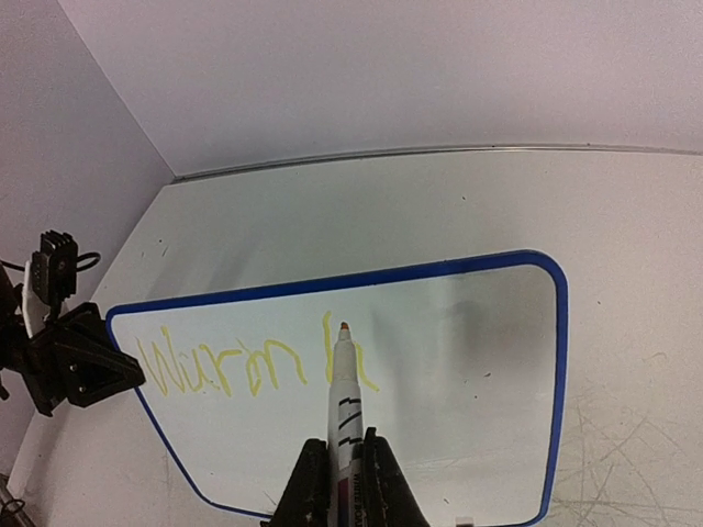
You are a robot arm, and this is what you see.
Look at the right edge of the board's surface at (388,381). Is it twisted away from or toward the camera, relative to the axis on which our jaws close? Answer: Toward the camera.
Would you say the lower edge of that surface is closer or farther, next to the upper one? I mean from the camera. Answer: Farther.
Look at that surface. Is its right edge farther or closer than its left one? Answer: Closer.
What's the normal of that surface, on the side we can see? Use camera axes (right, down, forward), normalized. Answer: [-0.25, 0.30, -0.92]
